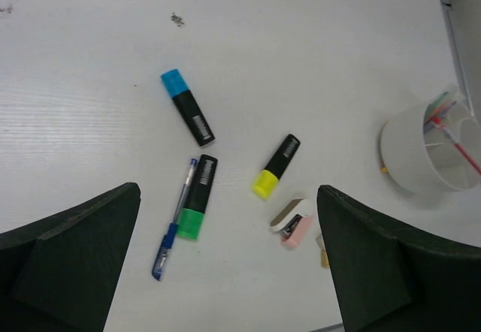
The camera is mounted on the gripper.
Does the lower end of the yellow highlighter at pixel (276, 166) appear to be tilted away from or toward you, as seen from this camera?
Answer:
toward me
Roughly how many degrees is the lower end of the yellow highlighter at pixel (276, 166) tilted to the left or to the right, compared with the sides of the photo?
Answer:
33° to the left
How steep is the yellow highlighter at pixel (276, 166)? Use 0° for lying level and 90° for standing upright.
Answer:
2°
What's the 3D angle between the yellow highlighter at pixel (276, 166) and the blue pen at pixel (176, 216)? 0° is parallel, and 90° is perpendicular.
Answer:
19°
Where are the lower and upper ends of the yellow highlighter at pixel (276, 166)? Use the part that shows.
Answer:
(257, 195) and (295, 136)
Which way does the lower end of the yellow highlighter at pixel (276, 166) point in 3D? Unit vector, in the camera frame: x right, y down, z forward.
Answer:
(-0.54, 0.74, -0.40)
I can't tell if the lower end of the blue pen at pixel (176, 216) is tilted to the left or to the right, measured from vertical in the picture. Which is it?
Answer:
to the left
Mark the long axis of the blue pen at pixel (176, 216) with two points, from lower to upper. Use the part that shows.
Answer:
(155, 279) and (195, 159)
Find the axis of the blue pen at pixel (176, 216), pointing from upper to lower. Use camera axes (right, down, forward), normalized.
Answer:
(-0.25, 0.91, -0.34)
